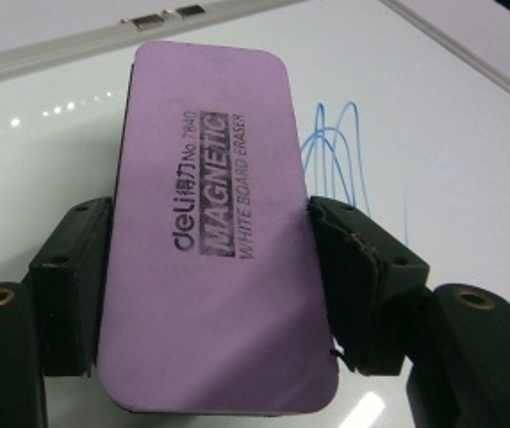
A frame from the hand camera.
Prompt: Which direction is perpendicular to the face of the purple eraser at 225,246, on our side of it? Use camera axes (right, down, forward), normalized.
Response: (0.33, -0.41, -0.85)

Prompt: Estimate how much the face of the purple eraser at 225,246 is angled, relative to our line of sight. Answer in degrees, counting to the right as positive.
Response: 17

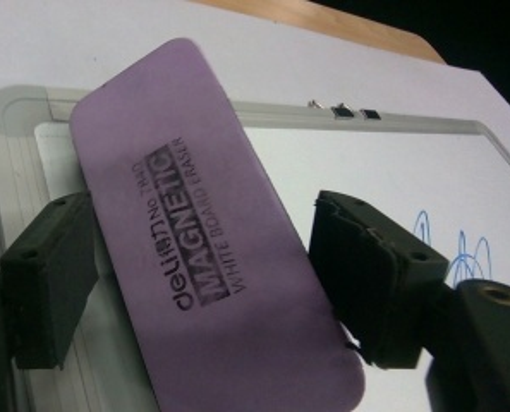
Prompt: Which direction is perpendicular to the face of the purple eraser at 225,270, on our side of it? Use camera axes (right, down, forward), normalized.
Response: (-0.13, -0.18, -0.98)

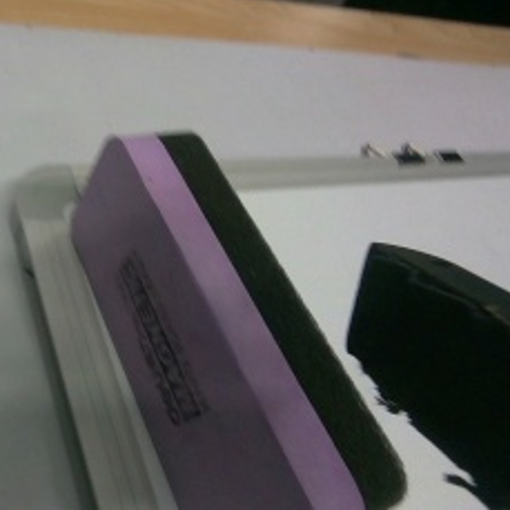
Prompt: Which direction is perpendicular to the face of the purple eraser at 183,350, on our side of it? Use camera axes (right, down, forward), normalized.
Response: (-0.68, 0.12, -0.72)

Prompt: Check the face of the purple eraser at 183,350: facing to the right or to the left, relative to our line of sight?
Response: To the left.

